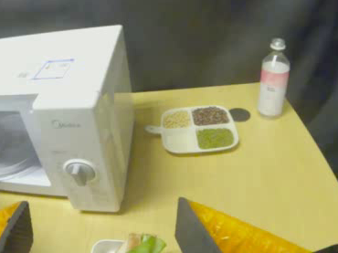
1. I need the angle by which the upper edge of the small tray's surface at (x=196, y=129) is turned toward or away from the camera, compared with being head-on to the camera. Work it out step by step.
Normal (right, down, forward): [-0.09, -0.74, -0.66]
Result: 47 degrees away
